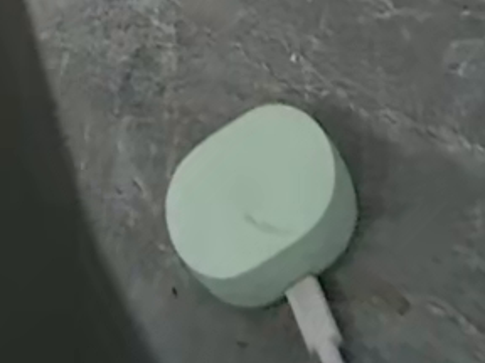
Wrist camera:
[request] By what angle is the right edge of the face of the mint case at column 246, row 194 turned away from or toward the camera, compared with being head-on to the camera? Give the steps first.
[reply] Normal (right, down, forward): [-0.38, -0.51, -0.77]
Result: toward the camera by 26°
